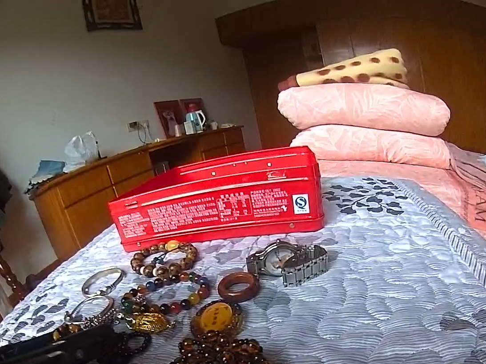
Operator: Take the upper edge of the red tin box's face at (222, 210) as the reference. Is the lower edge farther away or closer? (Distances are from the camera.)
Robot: farther away
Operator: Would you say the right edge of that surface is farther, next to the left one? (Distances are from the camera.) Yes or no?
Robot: no
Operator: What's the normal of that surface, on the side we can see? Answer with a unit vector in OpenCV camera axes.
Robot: x=-0.18, y=0.20, z=-0.96
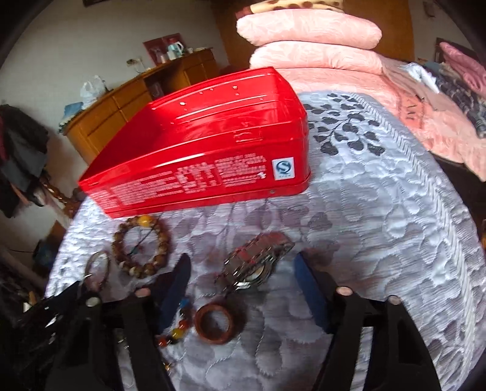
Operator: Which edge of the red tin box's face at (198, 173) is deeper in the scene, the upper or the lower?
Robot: the lower edge
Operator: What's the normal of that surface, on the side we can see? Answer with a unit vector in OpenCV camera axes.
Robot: x=-0.03, y=0.74, z=-0.67
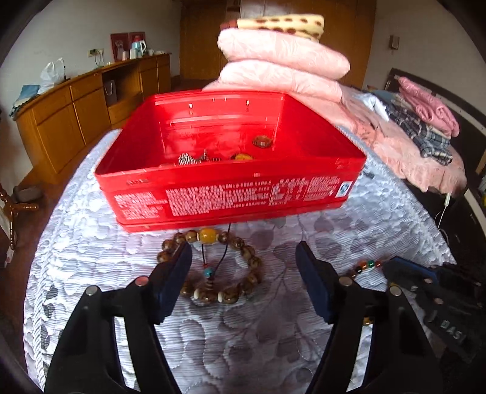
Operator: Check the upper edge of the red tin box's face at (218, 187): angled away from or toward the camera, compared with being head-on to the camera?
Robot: toward the camera
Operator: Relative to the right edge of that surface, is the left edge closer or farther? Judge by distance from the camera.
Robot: closer
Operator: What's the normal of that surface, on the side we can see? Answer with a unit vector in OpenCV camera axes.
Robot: x=0.21, y=0.69, z=-0.69
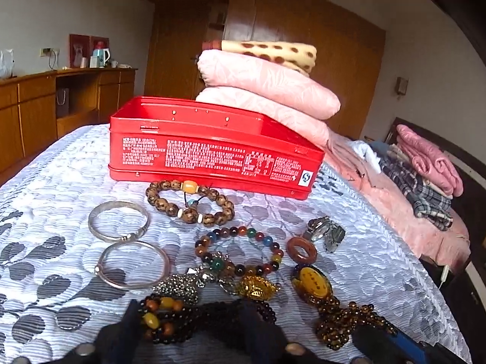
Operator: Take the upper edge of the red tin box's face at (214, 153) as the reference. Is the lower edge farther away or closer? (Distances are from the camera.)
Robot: farther away
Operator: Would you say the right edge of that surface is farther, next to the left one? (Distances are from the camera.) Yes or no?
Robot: yes
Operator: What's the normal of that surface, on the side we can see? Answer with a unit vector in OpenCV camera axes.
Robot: x=0.27, y=0.44, z=-0.86
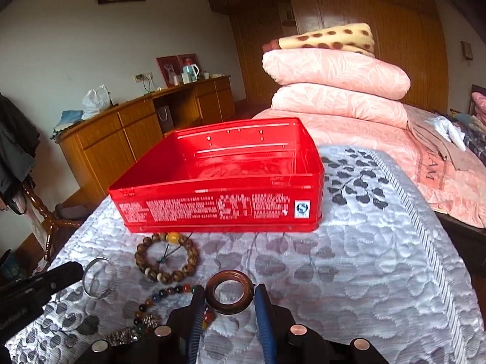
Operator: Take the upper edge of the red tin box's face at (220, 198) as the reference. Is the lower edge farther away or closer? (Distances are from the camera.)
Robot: farther away
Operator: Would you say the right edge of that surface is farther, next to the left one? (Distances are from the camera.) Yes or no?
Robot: no
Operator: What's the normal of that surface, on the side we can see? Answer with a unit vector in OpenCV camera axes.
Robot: x=-0.12, y=0.49, z=-0.86
